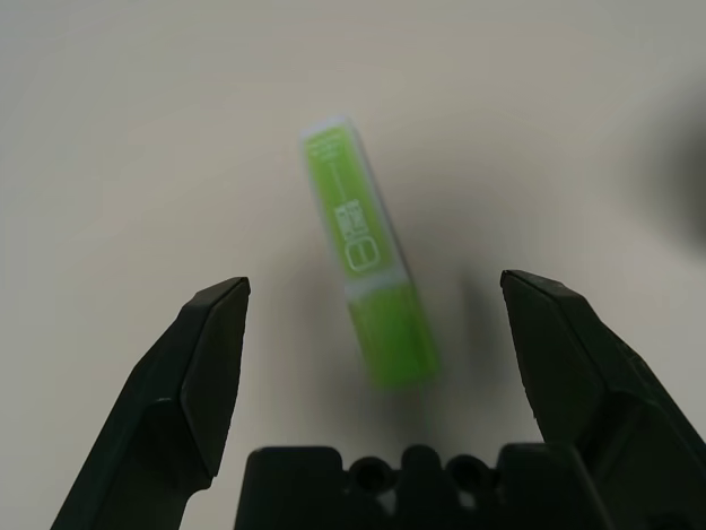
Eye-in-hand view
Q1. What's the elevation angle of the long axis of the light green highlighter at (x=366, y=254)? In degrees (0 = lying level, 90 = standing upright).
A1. 1 degree

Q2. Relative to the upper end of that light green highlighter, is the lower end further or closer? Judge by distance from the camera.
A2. closer

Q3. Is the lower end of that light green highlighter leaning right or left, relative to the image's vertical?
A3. right

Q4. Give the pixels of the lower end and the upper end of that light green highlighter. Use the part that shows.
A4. (x=410, y=384) and (x=322, y=122)

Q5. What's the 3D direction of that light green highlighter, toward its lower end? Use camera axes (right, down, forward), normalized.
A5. (0.30, 0.92, -0.25)

